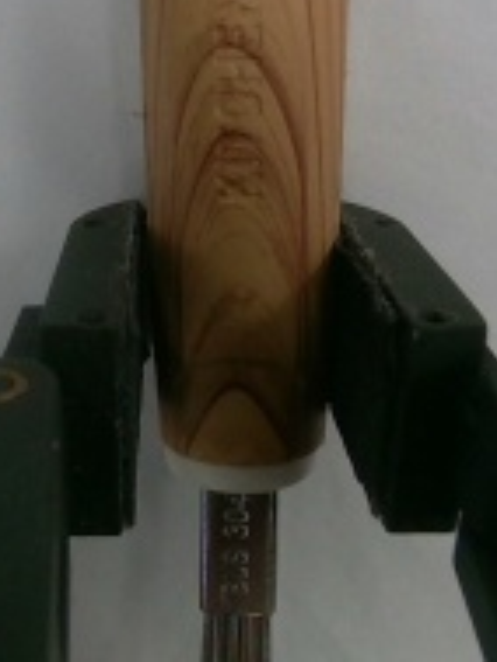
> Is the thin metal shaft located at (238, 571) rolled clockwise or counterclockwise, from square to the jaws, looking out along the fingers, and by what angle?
0 degrees
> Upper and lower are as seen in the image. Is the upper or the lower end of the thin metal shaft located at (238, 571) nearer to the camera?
Upper
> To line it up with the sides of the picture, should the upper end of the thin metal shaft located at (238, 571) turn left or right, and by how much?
Turn it left by 2 degrees
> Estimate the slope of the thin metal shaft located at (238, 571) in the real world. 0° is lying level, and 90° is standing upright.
3 degrees
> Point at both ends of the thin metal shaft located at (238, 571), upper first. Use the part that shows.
(241, 488) and (236, 661)
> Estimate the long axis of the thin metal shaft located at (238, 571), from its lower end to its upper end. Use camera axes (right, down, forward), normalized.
x=0.03, y=-0.91, z=-0.42
